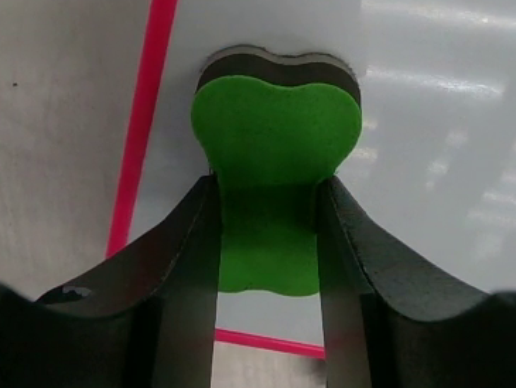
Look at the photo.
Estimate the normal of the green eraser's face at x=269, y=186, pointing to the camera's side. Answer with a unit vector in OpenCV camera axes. x=0.02, y=0.58, z=-0.81
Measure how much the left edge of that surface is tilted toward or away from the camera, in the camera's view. Toward the camera by 3°
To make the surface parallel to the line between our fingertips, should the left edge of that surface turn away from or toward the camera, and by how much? Turn it away from the camera by 3°
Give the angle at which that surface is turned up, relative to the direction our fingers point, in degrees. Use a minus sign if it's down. 22
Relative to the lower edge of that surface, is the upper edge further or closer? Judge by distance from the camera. Closer
